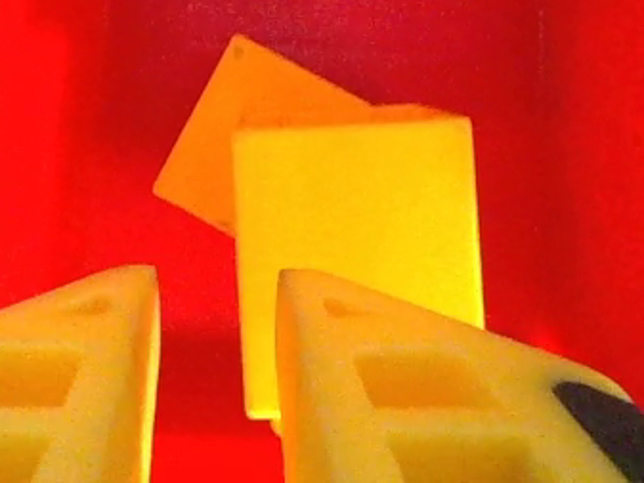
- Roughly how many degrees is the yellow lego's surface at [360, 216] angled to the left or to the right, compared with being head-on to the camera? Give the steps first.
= Normal (right, down, forward): x=0.08, y=0.15, z=-0.99
Result: Right by 7°
